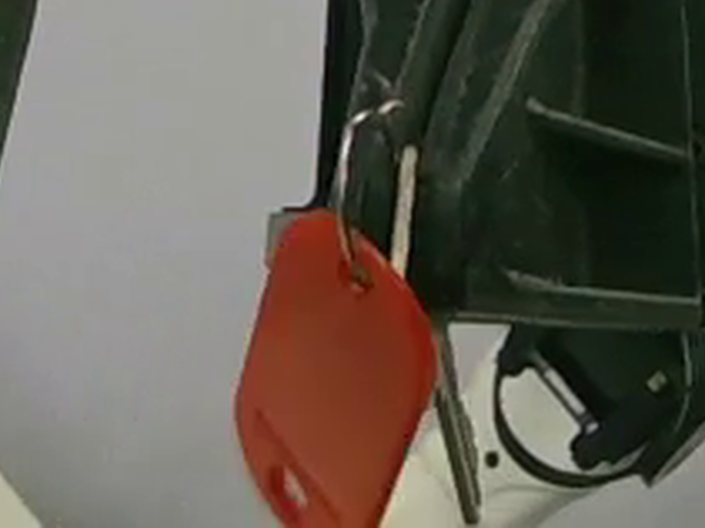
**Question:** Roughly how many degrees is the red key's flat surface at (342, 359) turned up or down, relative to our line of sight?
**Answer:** up by 3°

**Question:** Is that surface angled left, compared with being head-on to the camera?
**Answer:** yes

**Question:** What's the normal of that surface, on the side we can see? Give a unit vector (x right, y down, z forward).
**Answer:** [-0.48, -0.10, -0.87]

